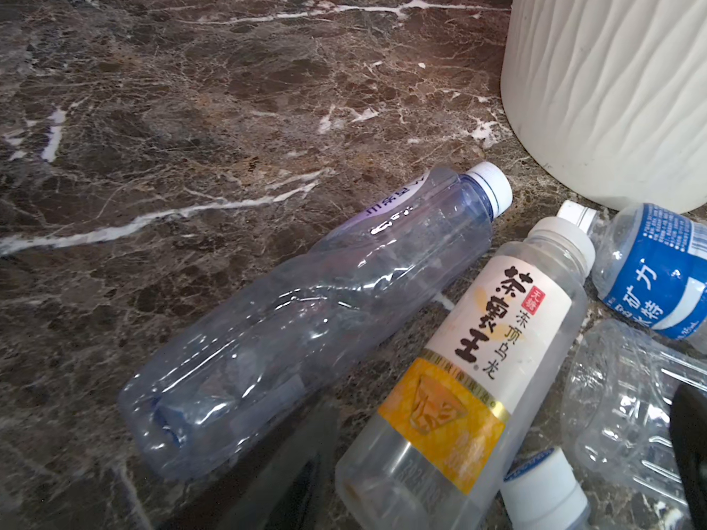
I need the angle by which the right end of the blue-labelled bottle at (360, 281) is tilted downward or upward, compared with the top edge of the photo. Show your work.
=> Ends: right (502, 173); left (138, 449)
Result: upward by 37 degrees
